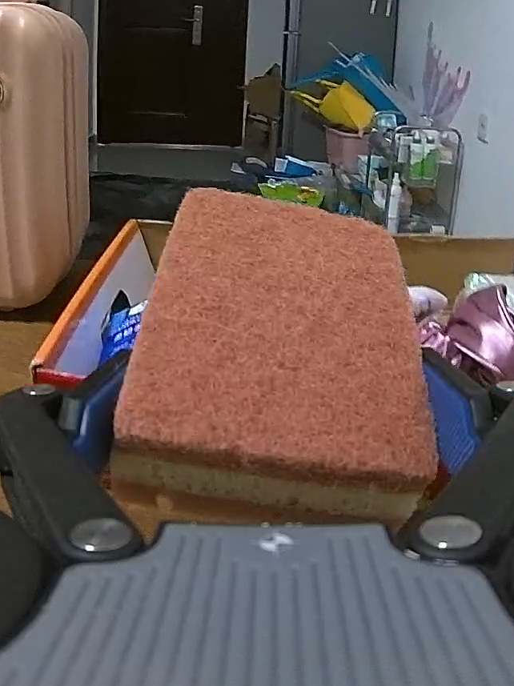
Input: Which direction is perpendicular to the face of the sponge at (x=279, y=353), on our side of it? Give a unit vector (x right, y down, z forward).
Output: [0.15, -0.71, -0.69]
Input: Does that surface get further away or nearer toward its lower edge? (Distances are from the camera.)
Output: nearer
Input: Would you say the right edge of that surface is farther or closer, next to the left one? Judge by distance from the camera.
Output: farther
